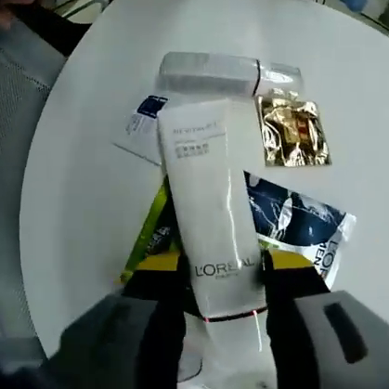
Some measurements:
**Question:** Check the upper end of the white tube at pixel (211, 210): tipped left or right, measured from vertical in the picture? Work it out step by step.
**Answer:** Ends: upper (191, 103); lower (236, 314)
Result: Left.

